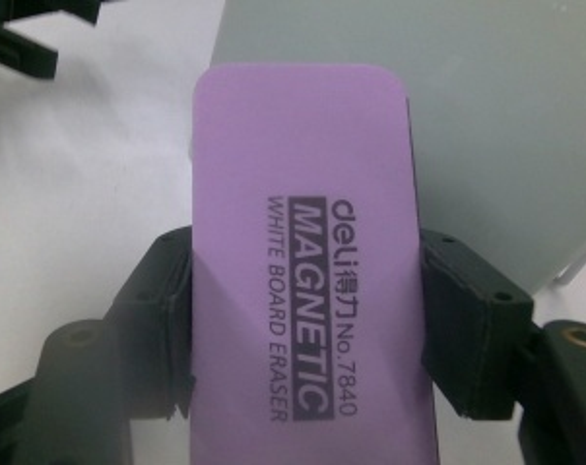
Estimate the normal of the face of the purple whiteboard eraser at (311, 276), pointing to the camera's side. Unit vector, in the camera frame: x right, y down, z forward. x=0.05, y=-0.12, z=-0.99
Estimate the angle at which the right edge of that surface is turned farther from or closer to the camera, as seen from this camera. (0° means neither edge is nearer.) farther by 5°
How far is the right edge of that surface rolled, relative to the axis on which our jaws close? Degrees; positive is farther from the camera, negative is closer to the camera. -2
